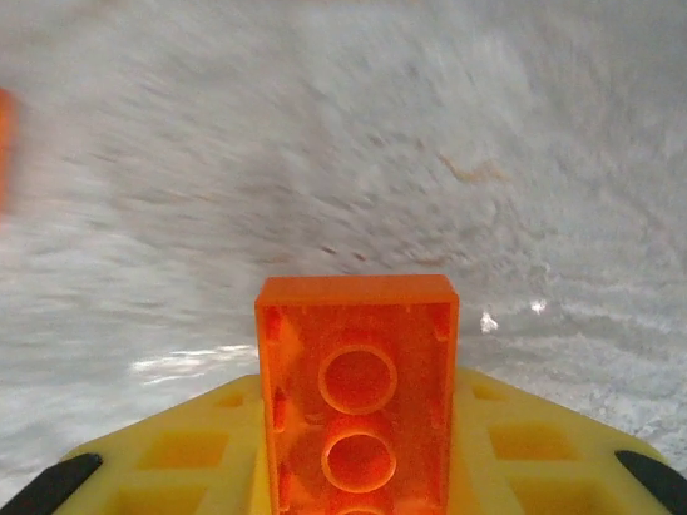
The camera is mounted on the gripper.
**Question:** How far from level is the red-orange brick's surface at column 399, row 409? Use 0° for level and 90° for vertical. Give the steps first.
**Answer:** Normal (right, down, forward): x=-0.03, y=0.19, z=-0.98
Up: x=-0.05, y=0.29, z=-0.96
Result: 6°

